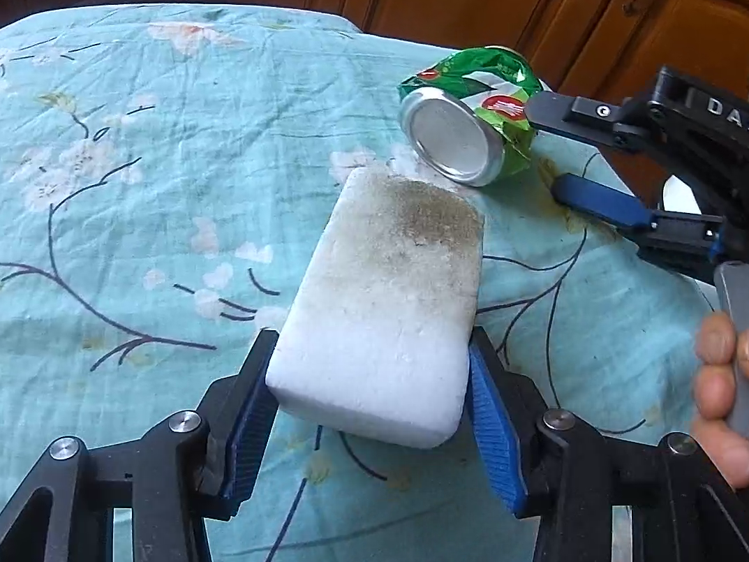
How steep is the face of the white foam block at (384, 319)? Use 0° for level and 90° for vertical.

8°.

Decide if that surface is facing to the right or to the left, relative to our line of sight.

Right.

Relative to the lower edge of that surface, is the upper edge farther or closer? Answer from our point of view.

Farther.

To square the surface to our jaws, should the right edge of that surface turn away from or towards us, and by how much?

Turn it 6° towards us.

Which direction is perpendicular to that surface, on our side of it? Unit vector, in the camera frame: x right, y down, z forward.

[0.13, -0.53, -0.84]

